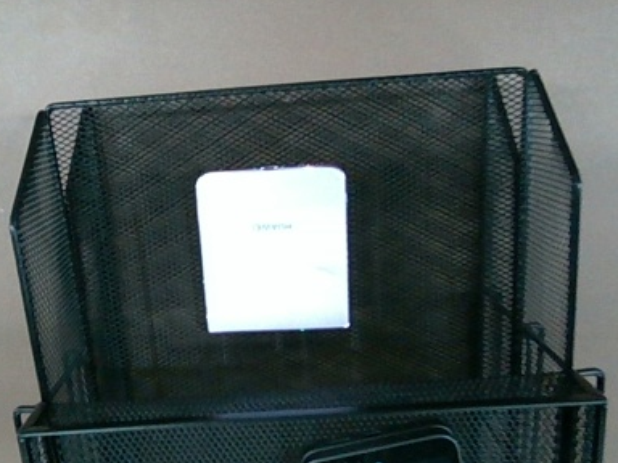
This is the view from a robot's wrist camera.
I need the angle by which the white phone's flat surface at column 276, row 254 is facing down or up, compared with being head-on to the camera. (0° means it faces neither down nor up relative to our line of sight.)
12 deg down
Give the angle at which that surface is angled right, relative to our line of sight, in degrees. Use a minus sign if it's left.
0
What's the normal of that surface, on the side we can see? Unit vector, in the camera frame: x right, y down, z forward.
x=0.05, y=0.18, z=-0.98
